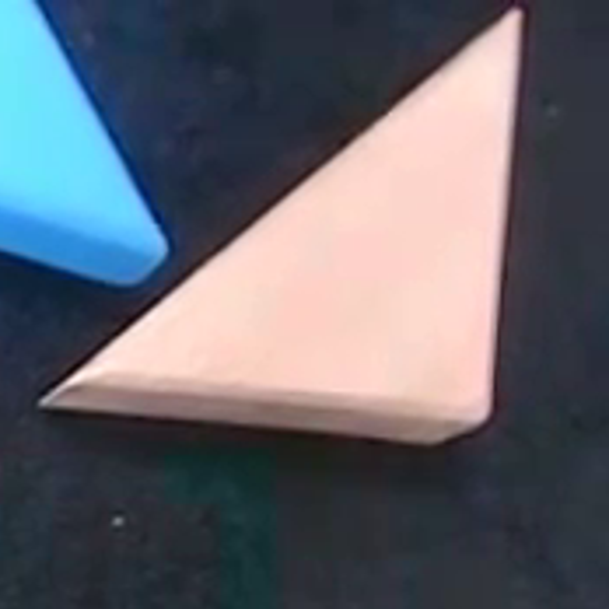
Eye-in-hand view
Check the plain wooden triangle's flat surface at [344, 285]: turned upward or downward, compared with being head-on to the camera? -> up
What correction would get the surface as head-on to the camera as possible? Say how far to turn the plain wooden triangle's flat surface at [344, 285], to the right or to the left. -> turn it left by 29 degrees
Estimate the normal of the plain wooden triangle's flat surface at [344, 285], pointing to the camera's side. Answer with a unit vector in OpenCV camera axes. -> (0.44, -0.26, -0.86)
